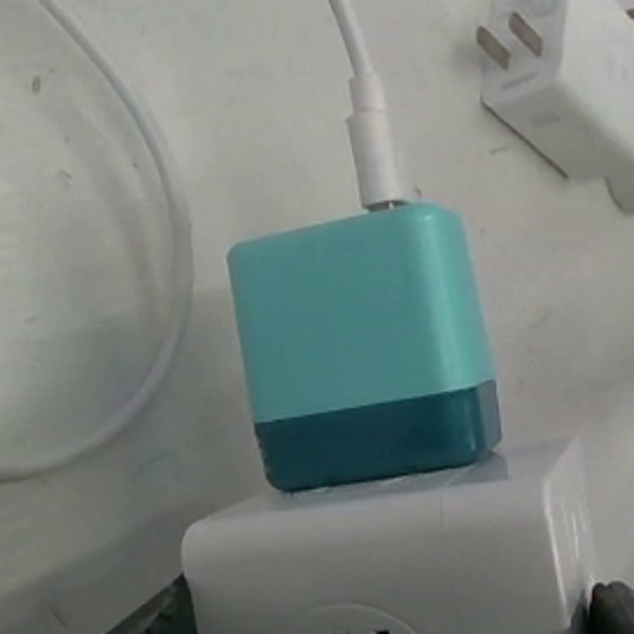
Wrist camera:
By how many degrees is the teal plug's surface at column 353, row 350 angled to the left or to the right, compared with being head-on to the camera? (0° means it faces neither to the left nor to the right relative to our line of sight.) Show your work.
Normal (right, down, forward): [-0.31, -0.09, -0.95]
Result: 16 degrees left

